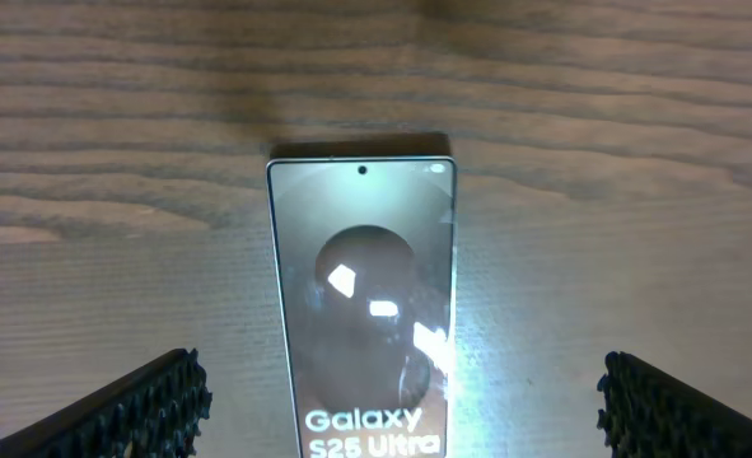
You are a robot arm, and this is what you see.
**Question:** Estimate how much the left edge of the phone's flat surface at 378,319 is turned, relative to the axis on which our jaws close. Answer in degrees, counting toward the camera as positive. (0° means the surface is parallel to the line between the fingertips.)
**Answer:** 5

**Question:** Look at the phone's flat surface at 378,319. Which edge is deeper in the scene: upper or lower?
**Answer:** lower

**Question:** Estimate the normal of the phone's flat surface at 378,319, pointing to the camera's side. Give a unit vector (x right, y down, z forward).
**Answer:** [0.01, 0.31, -0.95]

